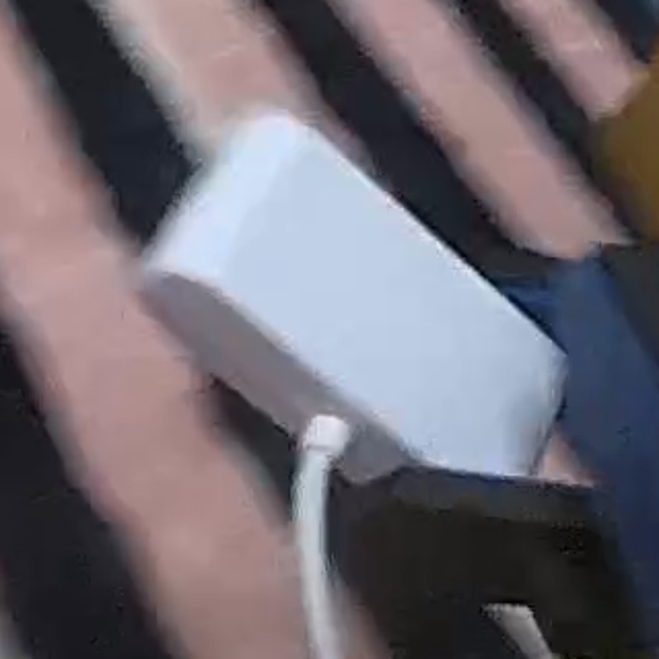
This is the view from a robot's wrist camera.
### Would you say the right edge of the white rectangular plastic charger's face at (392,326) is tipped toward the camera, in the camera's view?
no

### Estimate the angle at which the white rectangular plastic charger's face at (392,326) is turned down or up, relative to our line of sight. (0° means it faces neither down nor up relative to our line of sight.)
up by 11°

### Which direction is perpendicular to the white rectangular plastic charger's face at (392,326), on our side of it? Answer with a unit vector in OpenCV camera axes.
x=0.53, y=-0.16, z=-0.83

